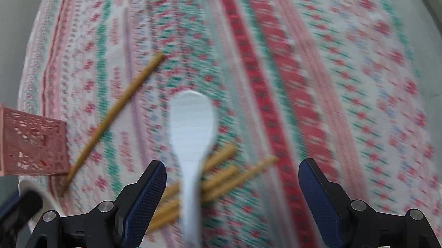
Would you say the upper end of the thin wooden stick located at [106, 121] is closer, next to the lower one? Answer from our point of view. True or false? True
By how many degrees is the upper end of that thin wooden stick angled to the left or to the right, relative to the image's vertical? Right by 36°
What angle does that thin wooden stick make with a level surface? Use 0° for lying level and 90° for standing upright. 0°
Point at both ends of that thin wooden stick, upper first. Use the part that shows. [162, 53] and [60, 195]
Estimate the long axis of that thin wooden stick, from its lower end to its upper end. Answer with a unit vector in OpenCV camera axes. x=0.69, y=-0.71, z=-0.13
